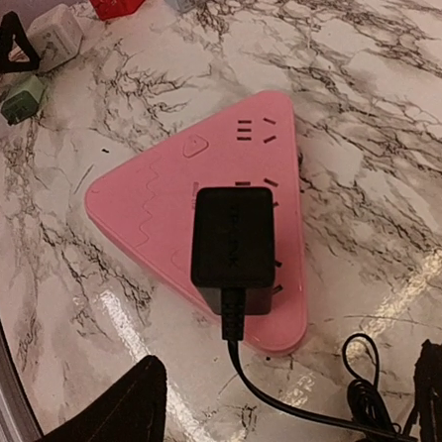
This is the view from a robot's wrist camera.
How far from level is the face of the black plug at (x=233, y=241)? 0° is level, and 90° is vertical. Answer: 10°.
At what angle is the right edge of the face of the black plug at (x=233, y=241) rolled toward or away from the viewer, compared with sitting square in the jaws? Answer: Away by 2°.
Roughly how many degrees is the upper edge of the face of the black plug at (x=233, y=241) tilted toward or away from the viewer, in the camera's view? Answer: Away by 23°.
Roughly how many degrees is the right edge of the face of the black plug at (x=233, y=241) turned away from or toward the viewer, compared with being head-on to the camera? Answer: Toward by 6°.
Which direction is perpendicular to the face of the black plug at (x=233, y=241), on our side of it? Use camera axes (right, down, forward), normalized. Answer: (-0.12, -0.45, -0.89)
